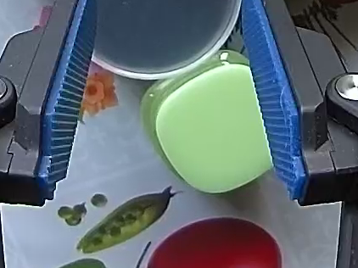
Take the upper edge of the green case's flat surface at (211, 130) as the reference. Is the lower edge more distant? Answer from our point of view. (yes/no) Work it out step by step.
Normal (right, down, forward): [0.07, 0.18, -0.98]
Result: yes
